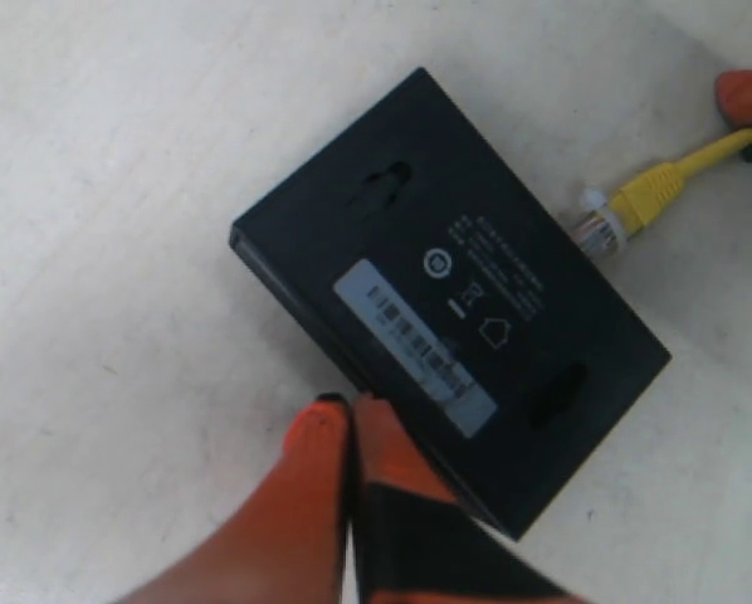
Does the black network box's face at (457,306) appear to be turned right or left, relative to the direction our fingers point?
right
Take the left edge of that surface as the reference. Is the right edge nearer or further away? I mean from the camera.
further away
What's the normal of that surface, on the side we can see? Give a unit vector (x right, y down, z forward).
(0.28, -0.12, -0.95)
